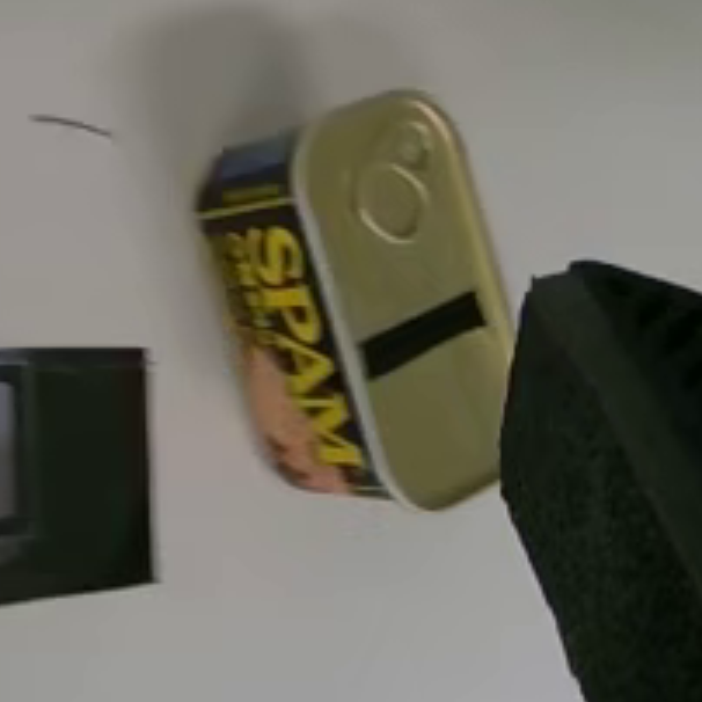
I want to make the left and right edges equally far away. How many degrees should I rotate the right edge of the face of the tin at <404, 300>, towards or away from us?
turn it towards us by 36°
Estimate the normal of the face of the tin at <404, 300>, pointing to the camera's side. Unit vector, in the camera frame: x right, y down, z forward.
x=0.56, y=0.02, z=-0.83
